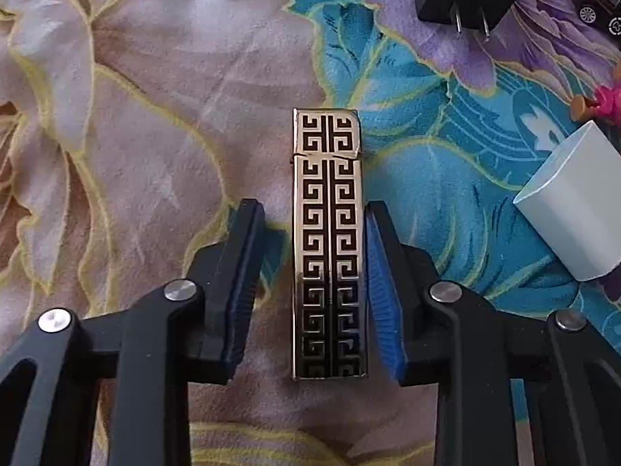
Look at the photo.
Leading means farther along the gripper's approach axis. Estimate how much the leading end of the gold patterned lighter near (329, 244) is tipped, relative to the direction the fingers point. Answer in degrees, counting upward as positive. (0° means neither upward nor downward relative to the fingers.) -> 49
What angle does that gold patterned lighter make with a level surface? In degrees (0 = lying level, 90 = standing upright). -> 2 degrees.
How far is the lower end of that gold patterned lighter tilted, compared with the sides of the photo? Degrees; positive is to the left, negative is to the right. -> 0
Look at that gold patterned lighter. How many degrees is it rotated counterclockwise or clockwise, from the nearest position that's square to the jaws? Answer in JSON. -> {"direction": "CW", "degrees": 1}
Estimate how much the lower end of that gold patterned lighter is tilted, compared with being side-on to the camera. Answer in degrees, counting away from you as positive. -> -7
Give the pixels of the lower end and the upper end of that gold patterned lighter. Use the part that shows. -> (328, 379) and (328, 109)
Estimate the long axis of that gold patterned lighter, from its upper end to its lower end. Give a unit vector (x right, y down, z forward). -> x=-0.01, y=0.99, z=-0.14
